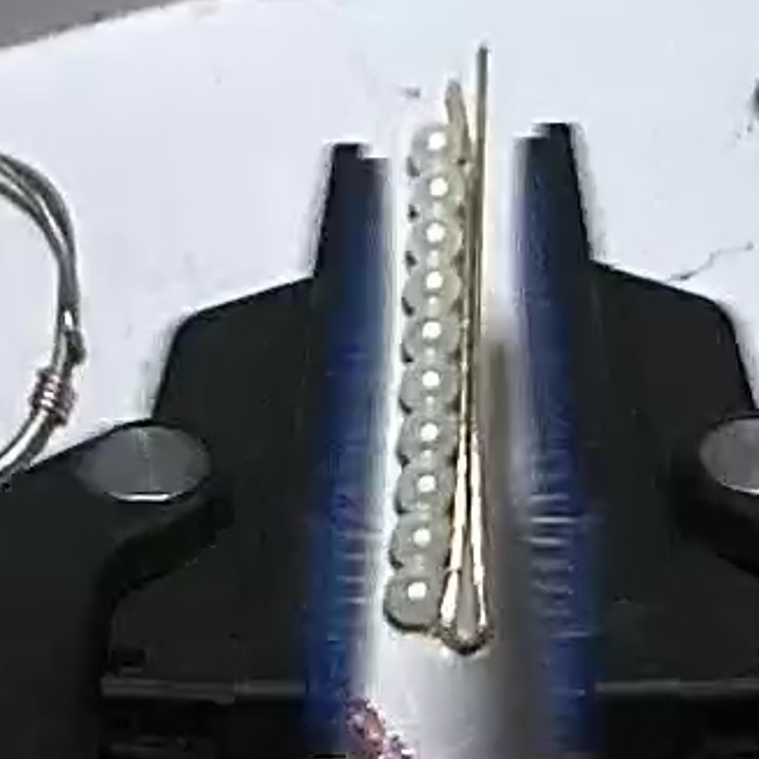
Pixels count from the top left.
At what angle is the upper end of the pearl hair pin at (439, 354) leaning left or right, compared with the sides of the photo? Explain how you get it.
Ends: upper (442, 51); lower (436, 655)
Result: 0°.
